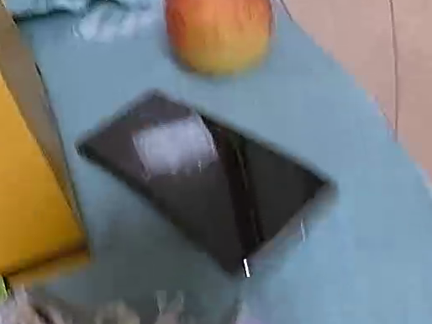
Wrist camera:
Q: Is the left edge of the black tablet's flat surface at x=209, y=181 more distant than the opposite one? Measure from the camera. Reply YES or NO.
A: YES
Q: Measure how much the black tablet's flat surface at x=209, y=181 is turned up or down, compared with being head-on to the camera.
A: Up by 48 deg.
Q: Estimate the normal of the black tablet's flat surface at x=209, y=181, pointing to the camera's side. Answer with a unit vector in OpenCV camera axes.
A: x=-0.18, y=-0.75, z=-0.63
